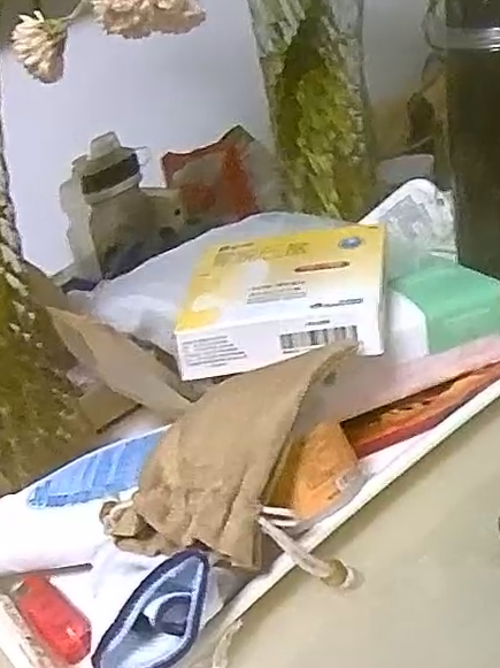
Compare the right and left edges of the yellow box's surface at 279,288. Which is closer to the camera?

Right.

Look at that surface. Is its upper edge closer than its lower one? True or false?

False.

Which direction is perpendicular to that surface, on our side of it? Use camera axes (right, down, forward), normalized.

(-0.19, -0.85, -0.49)

